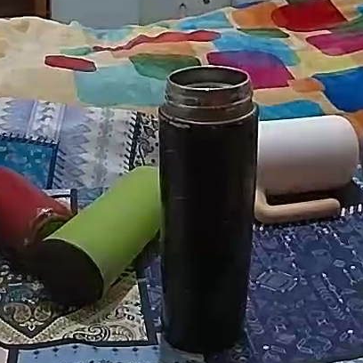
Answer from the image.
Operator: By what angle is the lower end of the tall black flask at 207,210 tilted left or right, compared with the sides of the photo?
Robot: left by 1 degree
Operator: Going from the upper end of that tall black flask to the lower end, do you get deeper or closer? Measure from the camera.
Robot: deeper
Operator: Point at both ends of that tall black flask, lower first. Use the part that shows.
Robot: 202,352 and 207,66
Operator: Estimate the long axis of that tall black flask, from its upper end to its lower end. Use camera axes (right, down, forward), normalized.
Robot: [0.01, 0.90, 0.44]
